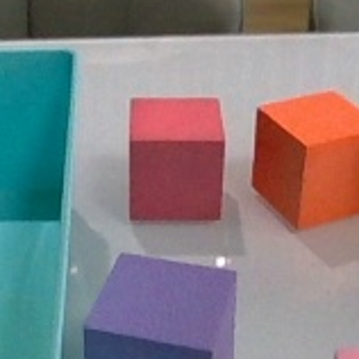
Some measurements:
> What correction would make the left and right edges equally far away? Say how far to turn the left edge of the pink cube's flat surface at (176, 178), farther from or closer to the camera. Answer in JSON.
{"turn": "farther", "degrees": 3}
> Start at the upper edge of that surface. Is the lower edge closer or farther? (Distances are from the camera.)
farther
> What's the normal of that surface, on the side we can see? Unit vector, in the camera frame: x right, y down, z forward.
(0.05, 0.53, -0.84)
